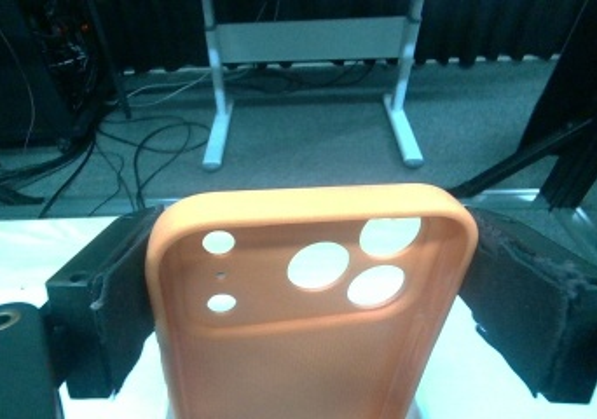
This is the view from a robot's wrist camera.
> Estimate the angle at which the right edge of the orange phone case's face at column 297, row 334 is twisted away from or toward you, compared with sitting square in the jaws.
Away from me by 8°
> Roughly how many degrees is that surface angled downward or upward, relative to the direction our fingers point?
Downward by 13°
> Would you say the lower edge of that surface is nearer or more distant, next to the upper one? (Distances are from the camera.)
More distant
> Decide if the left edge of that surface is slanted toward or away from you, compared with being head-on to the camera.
Toward me
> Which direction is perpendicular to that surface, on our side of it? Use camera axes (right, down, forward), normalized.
x=0.19, y=0.51, z=-0.84
